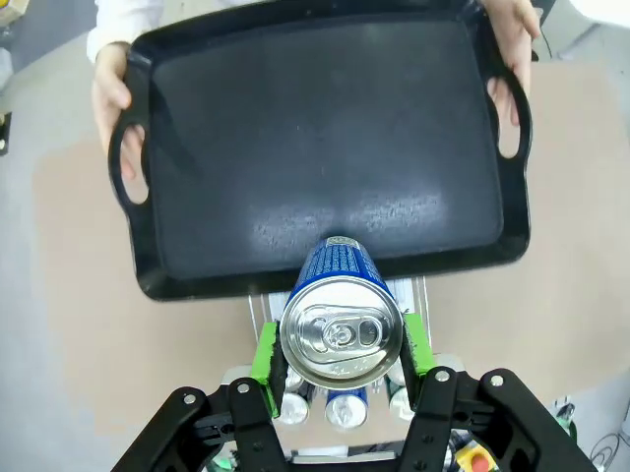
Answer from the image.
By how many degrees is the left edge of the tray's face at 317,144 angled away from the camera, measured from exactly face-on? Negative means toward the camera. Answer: 5
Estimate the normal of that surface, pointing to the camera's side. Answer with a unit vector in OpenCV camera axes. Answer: (-0.09, 0.08, -0.99)
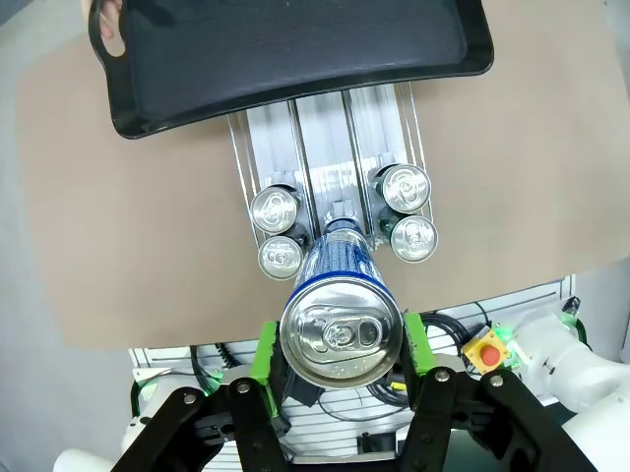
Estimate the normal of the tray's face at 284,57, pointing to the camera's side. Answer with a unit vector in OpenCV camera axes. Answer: (-0.02, 0.26, -0.97)
